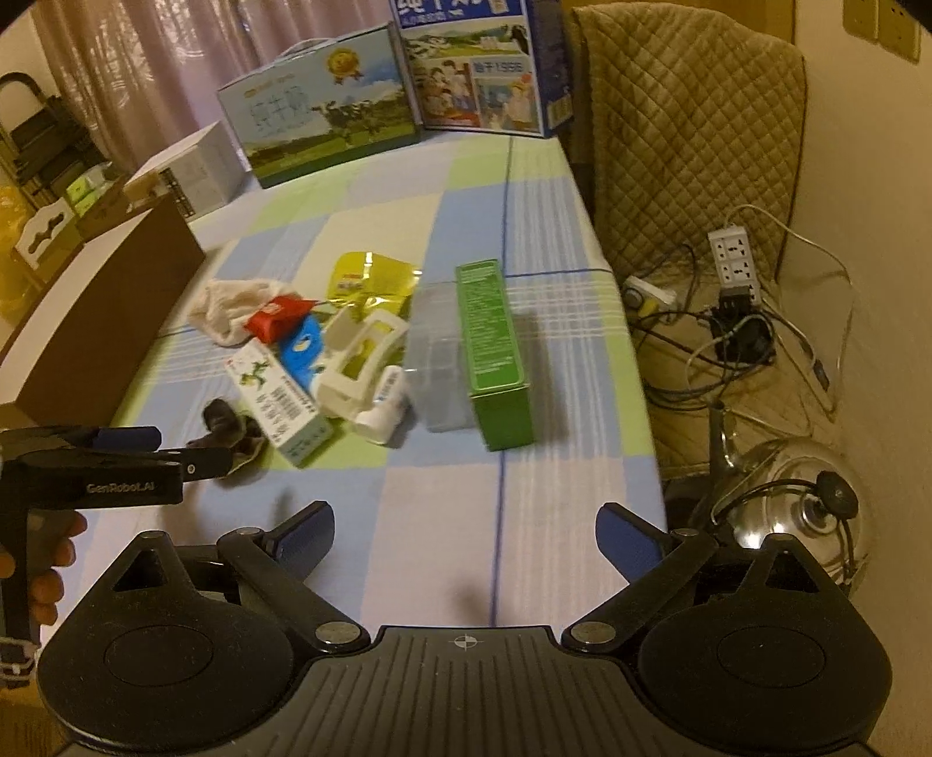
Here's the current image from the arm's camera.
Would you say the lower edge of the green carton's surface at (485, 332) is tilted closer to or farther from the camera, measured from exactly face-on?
Closer.

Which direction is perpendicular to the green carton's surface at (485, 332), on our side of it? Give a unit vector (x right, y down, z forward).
[-0.17, -0.62, -0.76]

